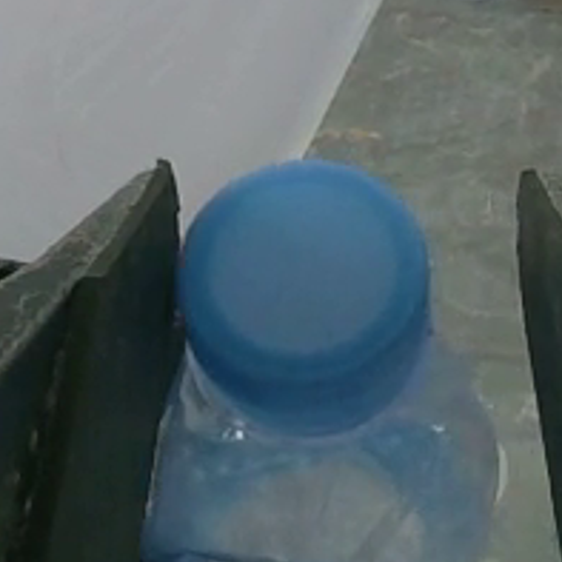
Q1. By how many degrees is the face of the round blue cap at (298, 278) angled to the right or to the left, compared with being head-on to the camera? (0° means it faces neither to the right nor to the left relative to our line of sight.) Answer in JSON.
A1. {"direction": "left", "degrees": 8}

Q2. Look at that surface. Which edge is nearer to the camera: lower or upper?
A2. lower

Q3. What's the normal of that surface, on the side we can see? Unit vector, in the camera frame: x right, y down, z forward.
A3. x=-0.14, y=-0.34, z=-0.93

